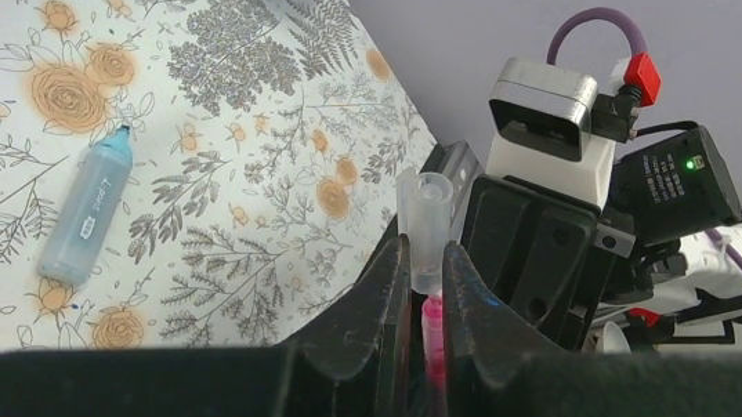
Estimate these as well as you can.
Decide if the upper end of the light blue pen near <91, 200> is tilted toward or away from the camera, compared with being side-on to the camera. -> away from the camera
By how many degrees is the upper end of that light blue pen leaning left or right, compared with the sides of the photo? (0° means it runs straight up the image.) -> right by 23 deg
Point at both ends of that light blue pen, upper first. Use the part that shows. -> <124, 125> and <57, 280>
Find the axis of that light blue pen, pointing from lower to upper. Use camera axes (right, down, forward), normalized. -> [0.08, -0.85, 0.52]
